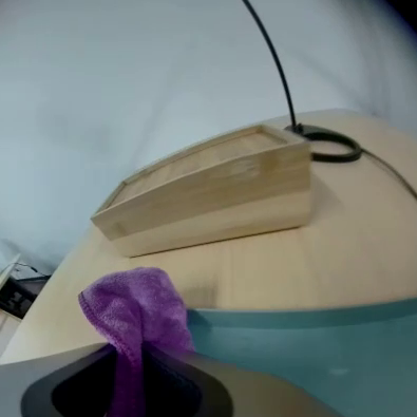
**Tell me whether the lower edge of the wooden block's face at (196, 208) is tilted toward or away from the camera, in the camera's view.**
Away

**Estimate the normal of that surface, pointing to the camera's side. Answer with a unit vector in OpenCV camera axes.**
[0.04, 0.47, -0.88]

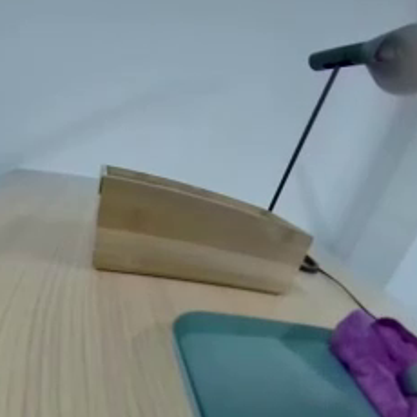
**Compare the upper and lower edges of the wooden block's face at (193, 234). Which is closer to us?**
Upper

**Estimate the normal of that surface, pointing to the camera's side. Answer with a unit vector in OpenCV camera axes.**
[0.39, 0.20, -0.90]

